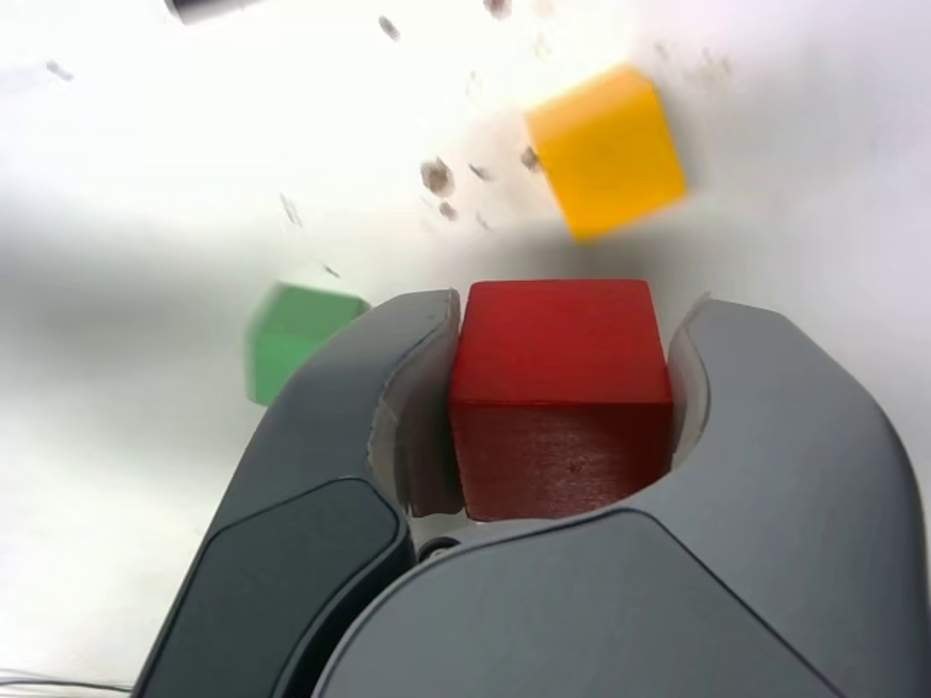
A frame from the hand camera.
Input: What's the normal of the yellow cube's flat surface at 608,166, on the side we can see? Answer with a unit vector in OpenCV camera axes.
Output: x=-0.02, y=0.55, z=-0.84
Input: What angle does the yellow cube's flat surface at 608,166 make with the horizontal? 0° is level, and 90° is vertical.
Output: 1 degree
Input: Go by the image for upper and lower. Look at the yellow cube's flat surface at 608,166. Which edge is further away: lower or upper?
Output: lower
